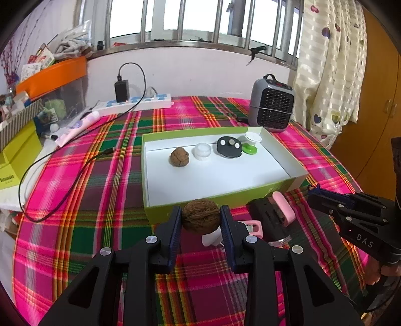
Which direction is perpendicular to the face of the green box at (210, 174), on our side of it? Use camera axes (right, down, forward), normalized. [0.08, -0.75, -0.66]
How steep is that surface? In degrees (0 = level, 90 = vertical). 1°
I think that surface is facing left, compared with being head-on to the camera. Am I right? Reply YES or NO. NO
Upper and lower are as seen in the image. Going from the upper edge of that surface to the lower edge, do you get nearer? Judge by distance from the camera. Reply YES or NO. YES
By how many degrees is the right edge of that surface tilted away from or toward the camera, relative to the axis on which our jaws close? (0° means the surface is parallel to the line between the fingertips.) away by 4°
